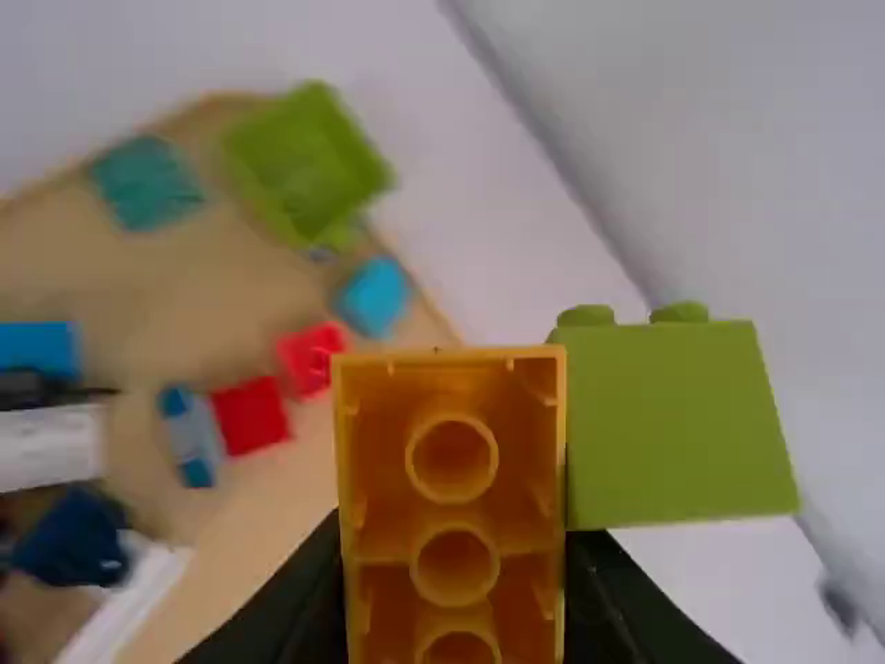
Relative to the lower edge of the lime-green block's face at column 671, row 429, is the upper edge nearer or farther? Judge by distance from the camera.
farther
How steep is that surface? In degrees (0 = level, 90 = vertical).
33 degrees
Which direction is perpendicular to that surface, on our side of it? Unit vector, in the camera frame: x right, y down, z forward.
[-0.01, -0.44, -0.90]
